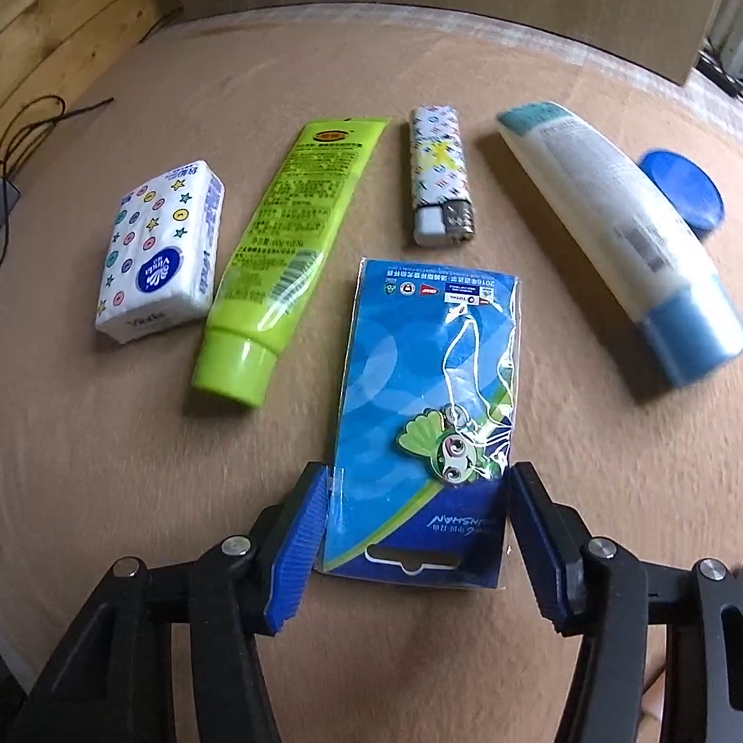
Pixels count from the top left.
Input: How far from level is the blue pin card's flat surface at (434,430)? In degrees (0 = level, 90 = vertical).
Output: 2 degrees
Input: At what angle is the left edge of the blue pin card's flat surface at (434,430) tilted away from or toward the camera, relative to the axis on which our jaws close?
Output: 2 degrees away
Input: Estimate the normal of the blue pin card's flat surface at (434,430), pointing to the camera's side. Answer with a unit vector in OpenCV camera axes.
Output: (-0.14, -0.27, -0.95)
